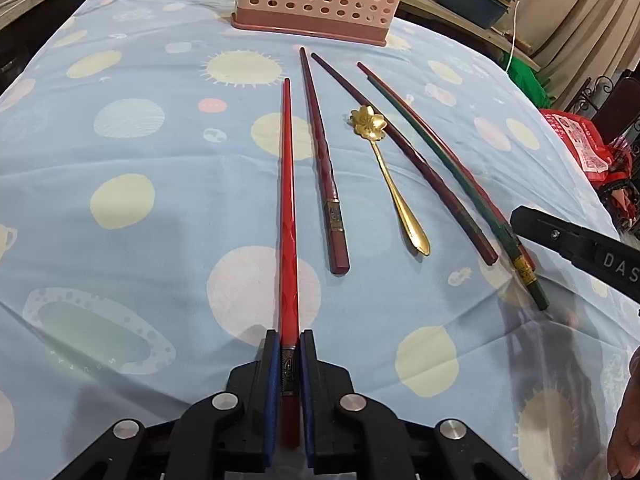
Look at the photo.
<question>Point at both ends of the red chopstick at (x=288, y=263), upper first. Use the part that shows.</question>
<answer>(x=286, y=78) and (x=290, y=448)</answer>
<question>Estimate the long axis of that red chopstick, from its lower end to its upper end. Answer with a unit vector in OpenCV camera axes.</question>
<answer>[-0.06, -0.82, 0.57]</answer>
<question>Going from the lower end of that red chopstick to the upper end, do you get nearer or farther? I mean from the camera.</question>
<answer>farther</answer>
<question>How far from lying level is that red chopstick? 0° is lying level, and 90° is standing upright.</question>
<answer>2°</answer>
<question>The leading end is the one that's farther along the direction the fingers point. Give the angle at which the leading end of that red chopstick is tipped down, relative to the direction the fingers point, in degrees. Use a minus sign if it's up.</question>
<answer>-42</answer>
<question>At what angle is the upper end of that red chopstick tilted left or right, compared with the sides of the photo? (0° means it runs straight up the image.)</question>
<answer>1° left</answer>
